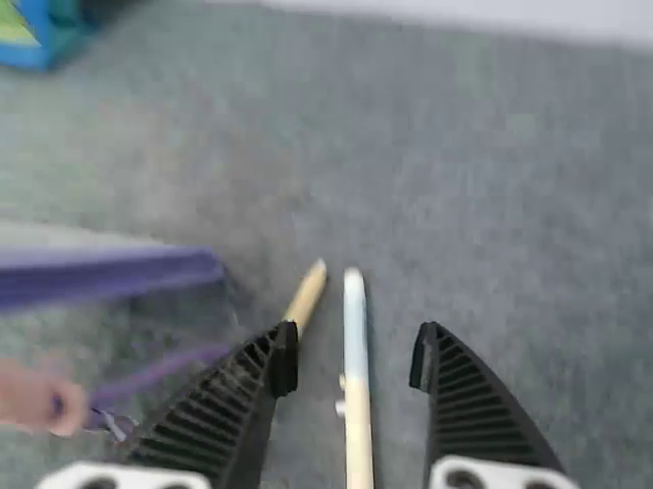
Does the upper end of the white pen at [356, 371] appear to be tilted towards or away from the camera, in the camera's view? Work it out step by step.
Ends: upper [353, 268]; lower [358, 488]
Axis, lower to upper (right, down, forward): (0.01, -0.84, 0.54)
Result: away

